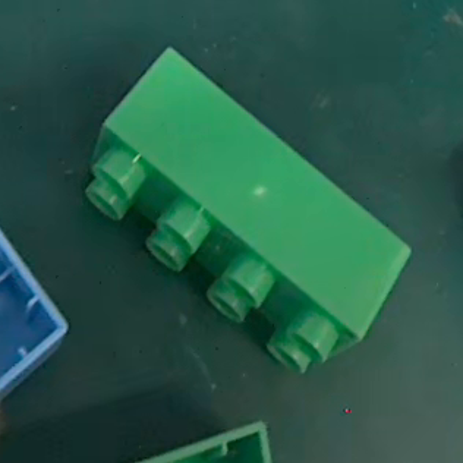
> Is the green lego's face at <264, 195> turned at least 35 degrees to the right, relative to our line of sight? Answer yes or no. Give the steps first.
Normal (right, down, forward): (0.20, -0.19, -0.96)
Result: No
